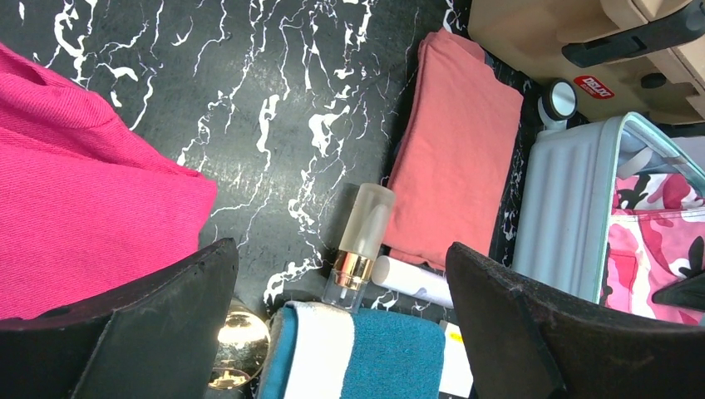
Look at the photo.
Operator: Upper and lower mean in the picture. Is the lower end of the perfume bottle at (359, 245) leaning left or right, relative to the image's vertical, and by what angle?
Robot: 17° left
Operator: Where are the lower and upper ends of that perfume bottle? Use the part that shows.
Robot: (340, 308) and (378, 185)
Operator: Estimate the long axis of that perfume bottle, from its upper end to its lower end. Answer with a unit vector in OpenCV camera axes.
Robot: x=-0.30, y=0.94, z=-0.15
